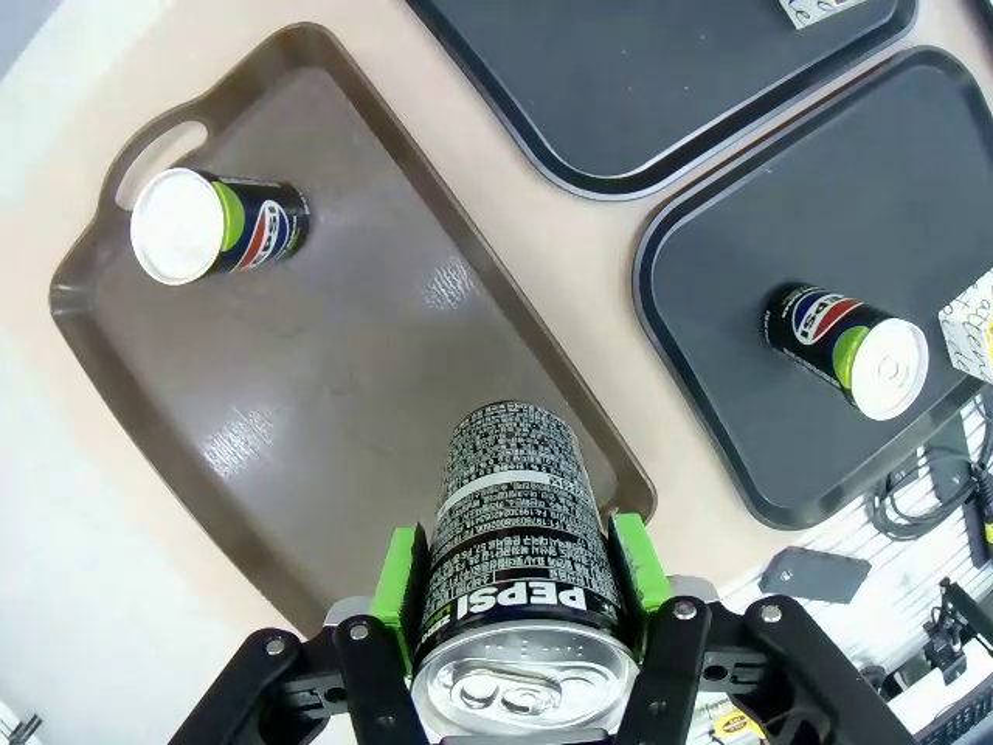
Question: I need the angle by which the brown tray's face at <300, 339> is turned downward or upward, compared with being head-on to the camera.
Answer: 14° down

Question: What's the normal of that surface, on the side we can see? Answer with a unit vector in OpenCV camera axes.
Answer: (-0.03, 0.29, -0.96)

